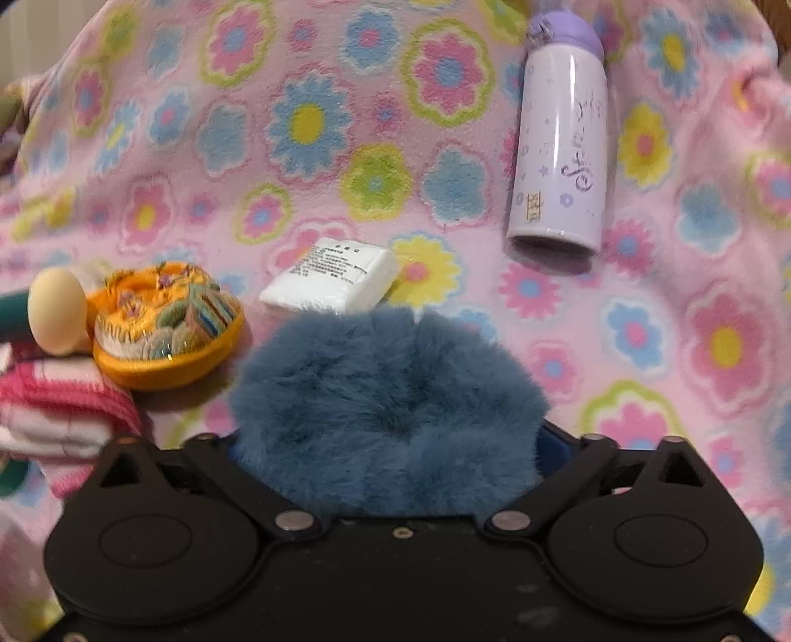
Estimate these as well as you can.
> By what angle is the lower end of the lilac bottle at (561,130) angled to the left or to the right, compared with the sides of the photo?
Left by 2°
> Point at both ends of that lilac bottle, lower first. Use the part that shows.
(550,254) and (560,9)
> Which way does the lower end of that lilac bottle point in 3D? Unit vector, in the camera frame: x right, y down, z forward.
x=-0.17, y=0.98, z=0.07
